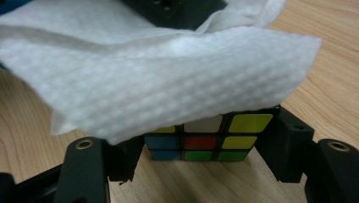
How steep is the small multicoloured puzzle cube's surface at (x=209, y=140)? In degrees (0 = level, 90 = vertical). 84°
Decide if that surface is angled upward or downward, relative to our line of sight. down
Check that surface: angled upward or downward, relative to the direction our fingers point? down
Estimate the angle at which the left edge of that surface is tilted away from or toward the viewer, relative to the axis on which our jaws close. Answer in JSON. {"direction": "none", "degrees": 0}
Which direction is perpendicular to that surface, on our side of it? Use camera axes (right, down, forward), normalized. (-0.01, 0.74, -0.68)
